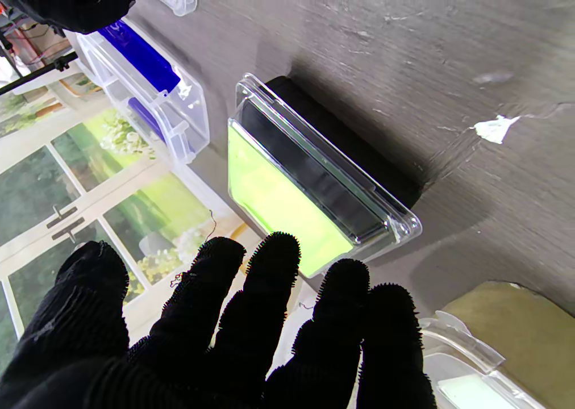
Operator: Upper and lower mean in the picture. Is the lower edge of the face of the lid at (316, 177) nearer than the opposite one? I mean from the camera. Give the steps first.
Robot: Normal (right, down, forward): x=-0.42, y=0.21, z=-0.88
Result: no
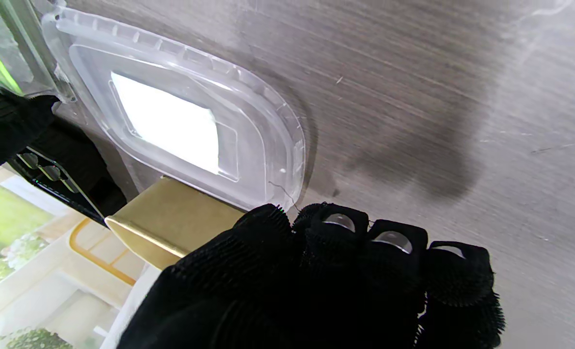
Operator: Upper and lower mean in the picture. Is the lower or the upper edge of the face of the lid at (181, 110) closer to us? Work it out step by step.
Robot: Normal (right, down, forward): x=-0.43, y=0.70, z=-0.57
Result: the upper edge
